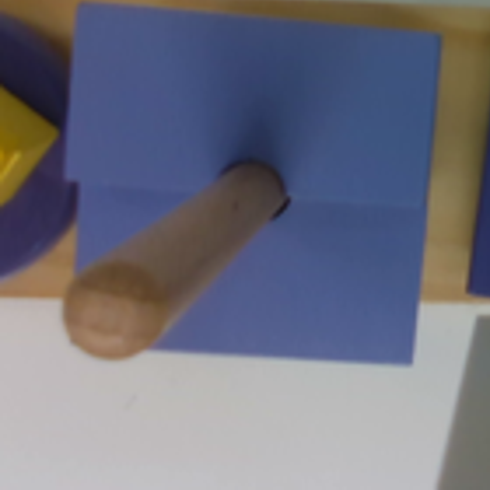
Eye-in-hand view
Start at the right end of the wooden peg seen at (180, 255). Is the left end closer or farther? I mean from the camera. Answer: Closer
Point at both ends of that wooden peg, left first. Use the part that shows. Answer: (78, 344) and (274, 173)
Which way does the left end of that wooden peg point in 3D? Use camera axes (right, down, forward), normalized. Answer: [-0.21, 0.24, -0.95]
